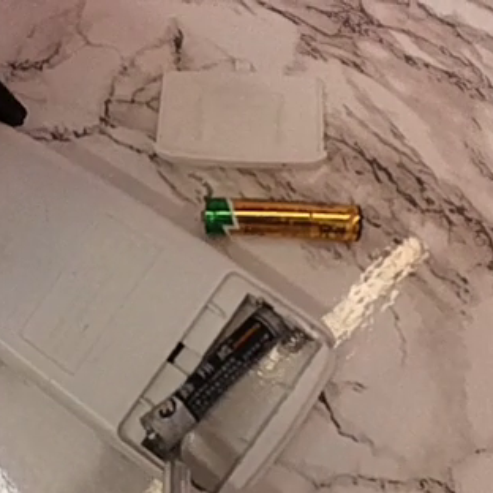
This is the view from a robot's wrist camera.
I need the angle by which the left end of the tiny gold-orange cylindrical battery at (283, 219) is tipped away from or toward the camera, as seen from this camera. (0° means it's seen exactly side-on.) Toward the camera by 6 deg.
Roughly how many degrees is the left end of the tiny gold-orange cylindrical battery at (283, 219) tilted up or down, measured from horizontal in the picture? Up by 5 deg.
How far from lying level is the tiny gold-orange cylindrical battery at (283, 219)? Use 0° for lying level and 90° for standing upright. 2 deg.
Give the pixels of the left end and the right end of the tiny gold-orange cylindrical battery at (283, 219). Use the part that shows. (205, 214) and (361, 227)
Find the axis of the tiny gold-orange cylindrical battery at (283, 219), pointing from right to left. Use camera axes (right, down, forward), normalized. (-1.00, -0.06, -0.04)
